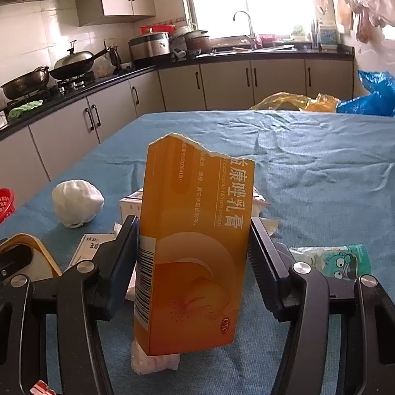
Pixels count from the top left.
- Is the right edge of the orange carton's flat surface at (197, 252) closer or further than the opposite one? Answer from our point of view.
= Further.
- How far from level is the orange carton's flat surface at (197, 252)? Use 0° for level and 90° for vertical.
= 58°.
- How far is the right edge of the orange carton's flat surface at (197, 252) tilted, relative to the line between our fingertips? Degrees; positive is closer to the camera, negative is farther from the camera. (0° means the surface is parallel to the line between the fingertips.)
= -18
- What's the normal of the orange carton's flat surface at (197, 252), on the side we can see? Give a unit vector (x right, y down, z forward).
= x=0.33, y=-0.01, z=-0.94
